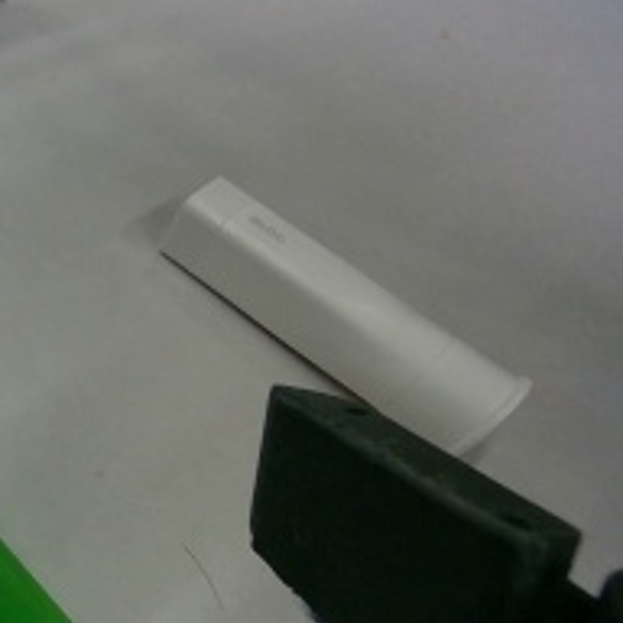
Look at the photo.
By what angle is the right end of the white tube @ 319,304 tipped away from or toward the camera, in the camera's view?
Toward by 2 deg.
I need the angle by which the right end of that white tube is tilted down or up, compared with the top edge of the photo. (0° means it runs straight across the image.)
Down by 35 deg.
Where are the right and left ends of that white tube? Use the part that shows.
502,431 and 165,197
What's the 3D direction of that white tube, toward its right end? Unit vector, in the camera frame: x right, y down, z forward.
x=0.78, y=0.62, z=-0.04
